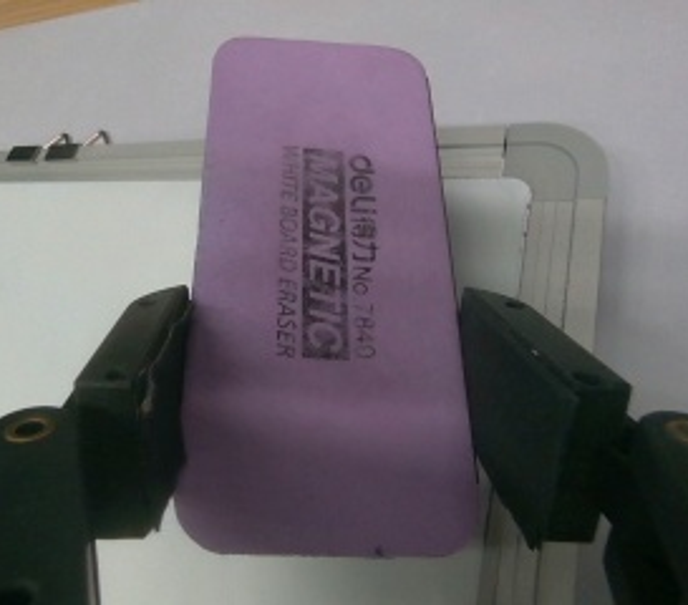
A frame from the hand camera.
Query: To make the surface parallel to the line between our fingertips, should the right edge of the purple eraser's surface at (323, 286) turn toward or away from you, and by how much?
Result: Turn it toward me by 1°.
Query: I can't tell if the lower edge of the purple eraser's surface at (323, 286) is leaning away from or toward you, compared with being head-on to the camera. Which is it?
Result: Toward.
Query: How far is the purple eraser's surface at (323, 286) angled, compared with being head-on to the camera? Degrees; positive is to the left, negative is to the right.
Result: -7
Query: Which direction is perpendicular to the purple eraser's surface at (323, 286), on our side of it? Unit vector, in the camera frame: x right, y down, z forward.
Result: x=0.15, y=-0.35, z=-0.93
